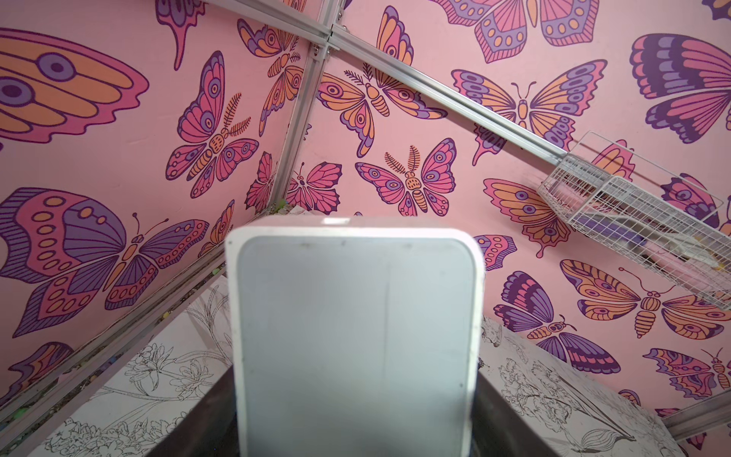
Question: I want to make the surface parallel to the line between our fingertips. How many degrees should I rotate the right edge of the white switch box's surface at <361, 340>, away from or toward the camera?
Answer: 0°

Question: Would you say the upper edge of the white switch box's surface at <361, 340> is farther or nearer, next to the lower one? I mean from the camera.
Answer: nearer

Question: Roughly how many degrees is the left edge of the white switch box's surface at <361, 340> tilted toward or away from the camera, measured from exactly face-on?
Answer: 4° toward

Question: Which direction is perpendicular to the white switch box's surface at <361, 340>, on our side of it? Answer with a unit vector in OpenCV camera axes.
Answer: (0.07, 0.20, -0.98)

